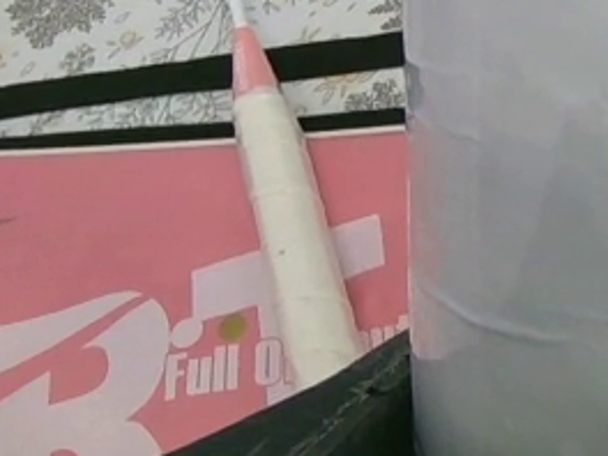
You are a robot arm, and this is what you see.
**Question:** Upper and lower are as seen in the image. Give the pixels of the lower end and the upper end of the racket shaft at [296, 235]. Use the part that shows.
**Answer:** [331, 379] and [261, 89]

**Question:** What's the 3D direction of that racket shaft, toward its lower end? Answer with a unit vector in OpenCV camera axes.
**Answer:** [0.19, 0.82, -0.54]

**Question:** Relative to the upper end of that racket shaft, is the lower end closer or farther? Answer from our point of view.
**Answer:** closer

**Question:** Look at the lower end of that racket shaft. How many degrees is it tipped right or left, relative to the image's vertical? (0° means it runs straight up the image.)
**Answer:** right by 14 deg

